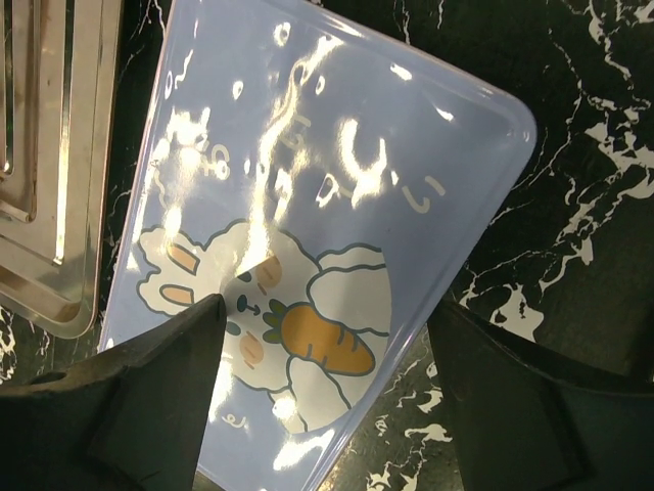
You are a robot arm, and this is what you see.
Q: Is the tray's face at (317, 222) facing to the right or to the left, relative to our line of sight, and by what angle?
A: 20 degrees to the left
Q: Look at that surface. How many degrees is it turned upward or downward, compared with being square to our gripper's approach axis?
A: 33 degrees upward
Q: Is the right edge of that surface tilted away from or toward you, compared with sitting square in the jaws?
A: toward me
